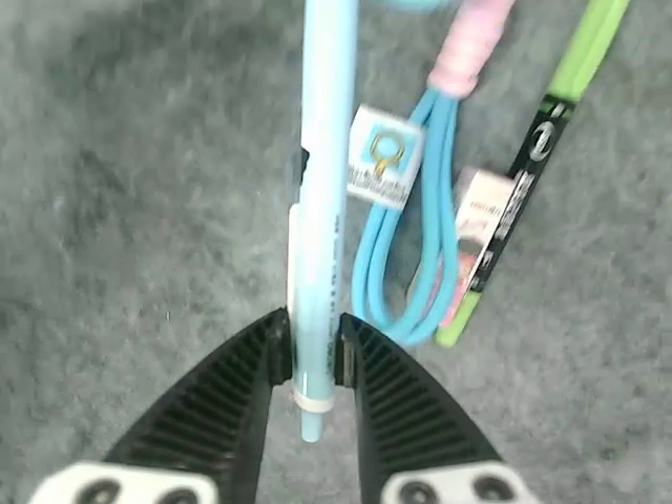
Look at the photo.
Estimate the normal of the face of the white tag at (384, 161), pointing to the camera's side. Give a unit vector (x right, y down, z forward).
(0.01, 0.31, -0.95)

